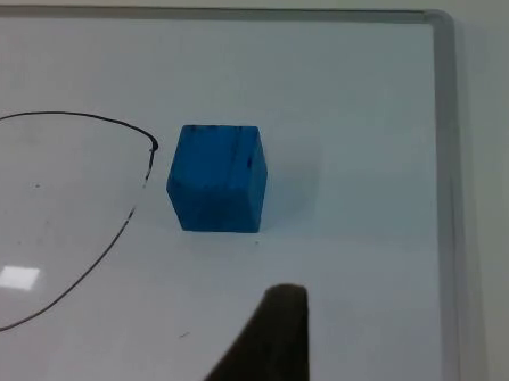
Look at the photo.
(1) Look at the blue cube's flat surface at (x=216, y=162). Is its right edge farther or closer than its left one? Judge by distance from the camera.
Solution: closer
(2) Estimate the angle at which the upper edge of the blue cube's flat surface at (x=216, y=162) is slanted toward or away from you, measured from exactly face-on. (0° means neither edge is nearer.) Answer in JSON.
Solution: {"direction": "away", "degrees": 38}
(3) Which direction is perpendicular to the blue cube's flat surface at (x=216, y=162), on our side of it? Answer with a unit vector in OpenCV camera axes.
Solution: (-0.13, -0.57, -0.81)
